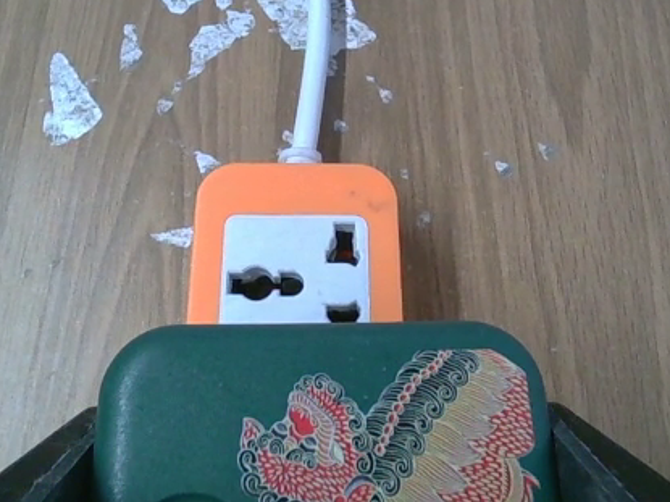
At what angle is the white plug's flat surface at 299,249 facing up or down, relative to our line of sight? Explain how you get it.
Normal (right, down, forward): (0.00, -0.33, -0.94)
Result: Up by 19°.
